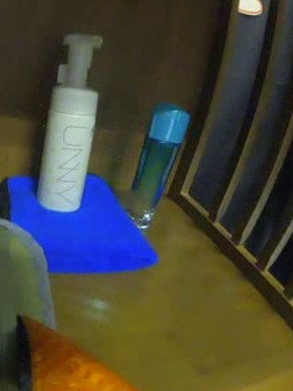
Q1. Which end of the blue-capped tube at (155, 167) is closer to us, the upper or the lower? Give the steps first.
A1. Ends: upper (173, 106); lower (133, 227)
Axis, lower to upper (right, down, forward): x=0.26, y=-0.84, z=-0.48
Result: The upper end

